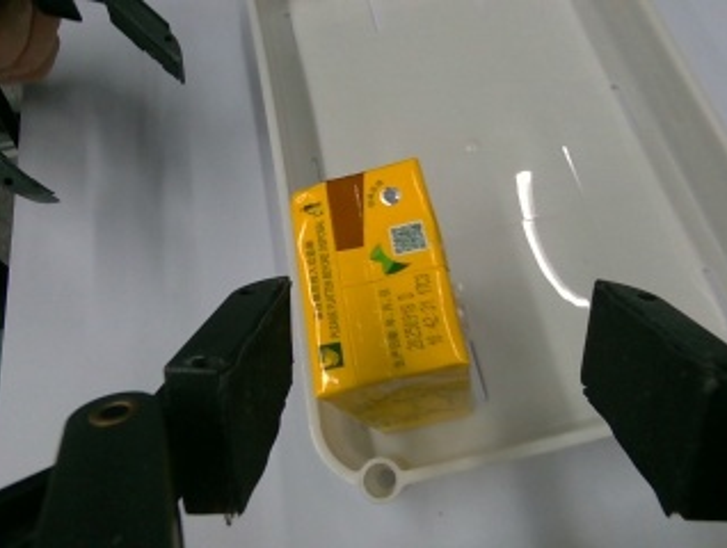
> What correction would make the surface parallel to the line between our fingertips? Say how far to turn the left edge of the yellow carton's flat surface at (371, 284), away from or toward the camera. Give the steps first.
Normal (right, down, forward): [-0.18, -0.38, -0.91]
Line between the fingertips: [1.00, 0.01, -0.05]
Result: Turn it toward the camera by 8°.
